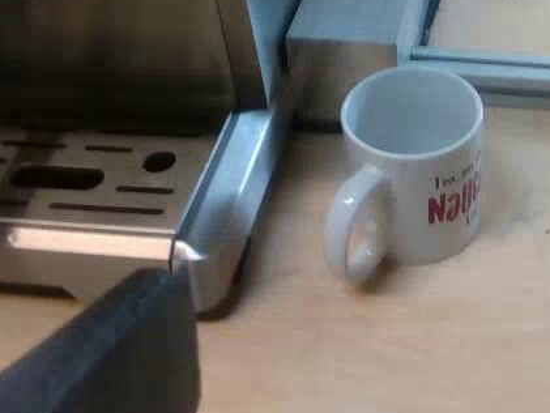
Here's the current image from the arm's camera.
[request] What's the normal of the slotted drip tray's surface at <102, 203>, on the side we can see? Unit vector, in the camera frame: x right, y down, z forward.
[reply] (-0.15, -0.69, -0.71)
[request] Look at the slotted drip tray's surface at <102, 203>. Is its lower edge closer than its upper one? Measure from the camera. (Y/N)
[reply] Y
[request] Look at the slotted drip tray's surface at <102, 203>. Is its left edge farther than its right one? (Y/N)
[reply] Y
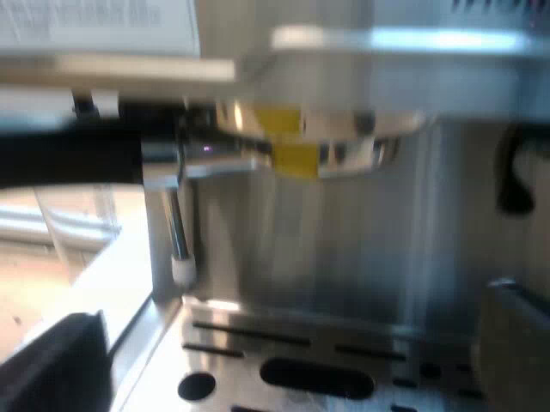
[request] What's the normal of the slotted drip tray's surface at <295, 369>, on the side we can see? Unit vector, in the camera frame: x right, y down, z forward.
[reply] (-0.02, -0.85, -0.53)
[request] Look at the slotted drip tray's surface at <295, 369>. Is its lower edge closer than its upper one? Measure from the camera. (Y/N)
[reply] Y
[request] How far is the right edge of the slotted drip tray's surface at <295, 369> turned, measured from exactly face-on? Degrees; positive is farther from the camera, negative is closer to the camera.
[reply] 0
